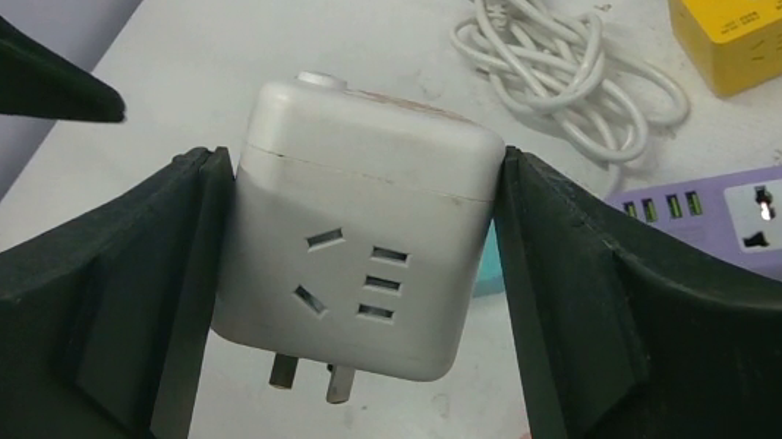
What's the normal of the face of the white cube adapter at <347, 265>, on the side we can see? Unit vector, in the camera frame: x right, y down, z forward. [-0.01, 0.23, -0.97]
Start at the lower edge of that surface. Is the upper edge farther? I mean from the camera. No.
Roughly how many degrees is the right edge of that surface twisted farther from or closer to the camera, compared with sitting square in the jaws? 2° closer.
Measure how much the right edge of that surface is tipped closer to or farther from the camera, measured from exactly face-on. 4° closer.
